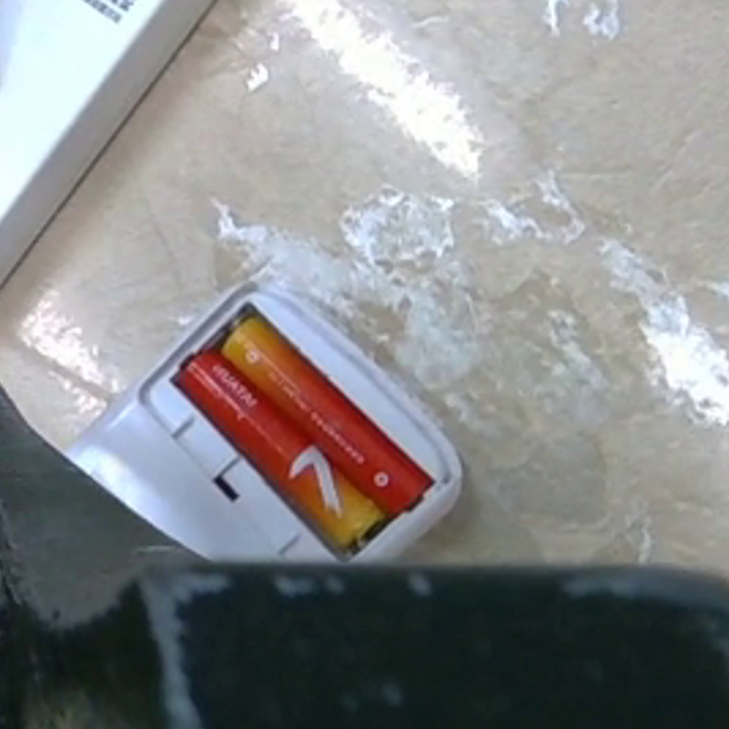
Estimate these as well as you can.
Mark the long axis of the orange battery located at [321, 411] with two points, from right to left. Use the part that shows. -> [414, 502] and [234, 327]
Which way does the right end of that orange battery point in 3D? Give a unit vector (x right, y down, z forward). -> [0.70, 0.69, -0.19]
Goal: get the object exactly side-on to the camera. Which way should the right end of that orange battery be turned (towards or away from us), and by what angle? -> turn it 11 degrees away from us
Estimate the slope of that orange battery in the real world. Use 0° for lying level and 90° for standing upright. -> 2 degrees
